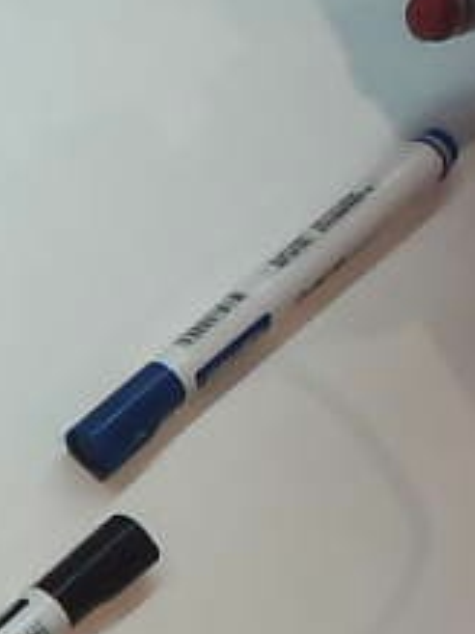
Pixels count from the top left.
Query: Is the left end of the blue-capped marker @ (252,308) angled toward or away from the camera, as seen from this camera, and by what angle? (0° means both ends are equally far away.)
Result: 34 degrees toward
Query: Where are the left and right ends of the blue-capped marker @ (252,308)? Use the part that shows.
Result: (77,460) and (451,135)
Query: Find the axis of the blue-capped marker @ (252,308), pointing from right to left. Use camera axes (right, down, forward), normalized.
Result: (-0.63, 0.56, -0.54)
